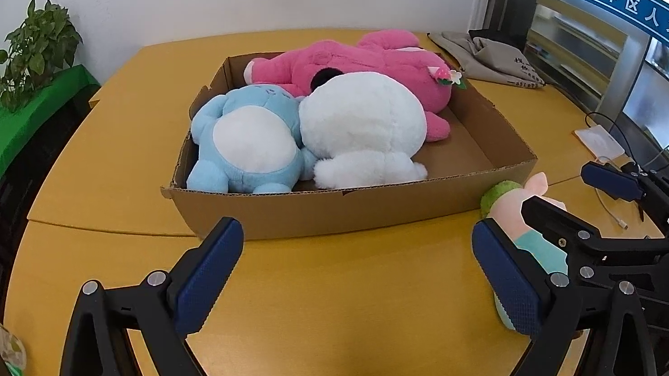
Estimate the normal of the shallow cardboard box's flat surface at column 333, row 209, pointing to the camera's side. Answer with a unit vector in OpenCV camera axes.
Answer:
[0.15, 0.77, -0.62]
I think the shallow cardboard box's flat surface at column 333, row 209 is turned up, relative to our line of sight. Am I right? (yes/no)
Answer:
No
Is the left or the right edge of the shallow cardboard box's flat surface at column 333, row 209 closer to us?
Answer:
Left
